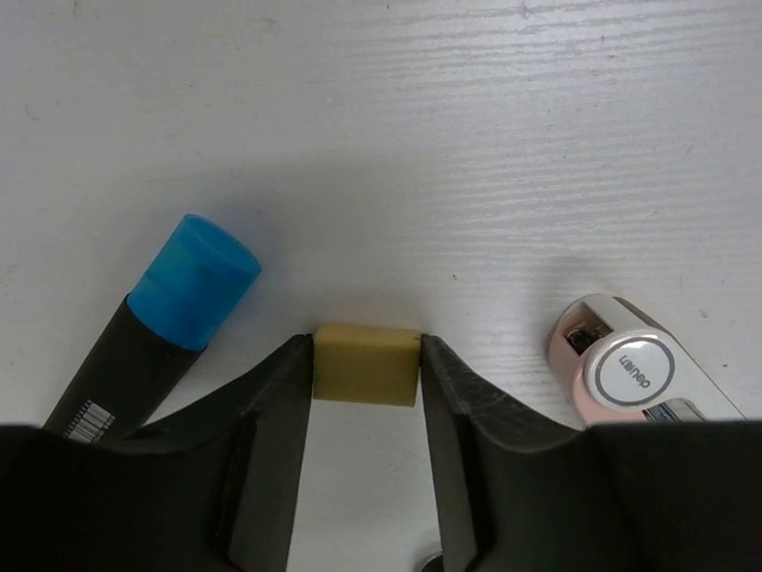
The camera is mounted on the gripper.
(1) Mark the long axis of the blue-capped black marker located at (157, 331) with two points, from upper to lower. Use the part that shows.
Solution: (229, 234) and (75, 443)
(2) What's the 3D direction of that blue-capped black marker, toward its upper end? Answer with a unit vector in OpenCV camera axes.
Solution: x=0.65, y=-0.72, z=-0.26
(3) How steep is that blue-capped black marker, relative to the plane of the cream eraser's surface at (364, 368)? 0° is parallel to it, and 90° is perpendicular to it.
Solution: 2°
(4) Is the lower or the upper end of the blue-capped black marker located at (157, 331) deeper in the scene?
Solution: lower
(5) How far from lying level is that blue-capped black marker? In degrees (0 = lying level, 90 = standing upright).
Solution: 1°
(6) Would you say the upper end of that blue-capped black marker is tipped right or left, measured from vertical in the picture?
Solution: right
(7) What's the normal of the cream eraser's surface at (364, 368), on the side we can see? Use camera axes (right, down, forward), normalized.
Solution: x=-0.02, y=0.29, z=-0.96
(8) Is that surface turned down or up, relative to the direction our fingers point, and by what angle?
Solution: 33° up
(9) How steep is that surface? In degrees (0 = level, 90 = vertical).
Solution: 1°
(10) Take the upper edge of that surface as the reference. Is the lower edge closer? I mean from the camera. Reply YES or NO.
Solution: NO
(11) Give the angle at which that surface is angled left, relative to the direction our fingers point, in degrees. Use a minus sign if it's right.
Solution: 1
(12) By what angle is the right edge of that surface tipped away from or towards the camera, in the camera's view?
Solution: 3° towards
